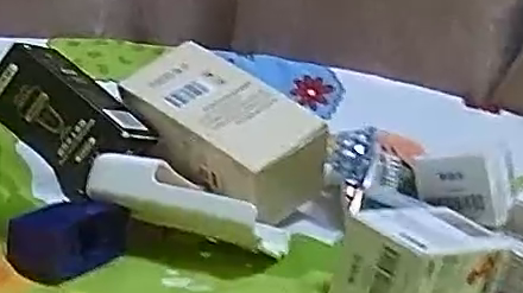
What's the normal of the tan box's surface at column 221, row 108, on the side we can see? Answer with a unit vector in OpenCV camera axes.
(0.01, -0.69, -0.72)
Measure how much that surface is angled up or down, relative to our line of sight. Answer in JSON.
{"direction": "up", "degrees": 47}
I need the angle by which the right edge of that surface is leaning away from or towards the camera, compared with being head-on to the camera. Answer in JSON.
{"direction": "towards", "degrees": 3}
